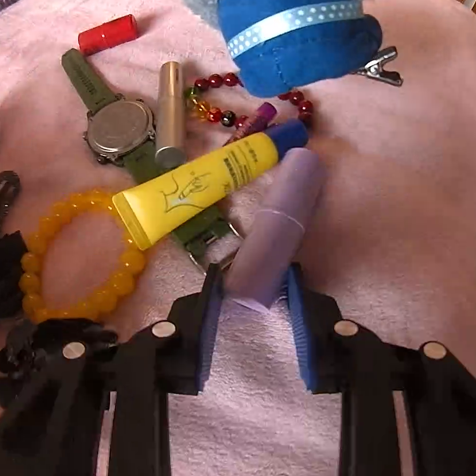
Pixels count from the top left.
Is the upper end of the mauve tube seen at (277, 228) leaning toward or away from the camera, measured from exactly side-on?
Away.

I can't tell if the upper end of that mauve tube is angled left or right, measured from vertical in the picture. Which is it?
Right.

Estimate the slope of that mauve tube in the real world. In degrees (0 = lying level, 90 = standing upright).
6°.

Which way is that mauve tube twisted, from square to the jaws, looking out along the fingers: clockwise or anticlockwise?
Clockwise.

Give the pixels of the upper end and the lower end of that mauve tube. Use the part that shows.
(311, 150) and (241, 304)

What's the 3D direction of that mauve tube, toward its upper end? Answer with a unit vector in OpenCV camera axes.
x=0.43, y=-0.83, z=0.37

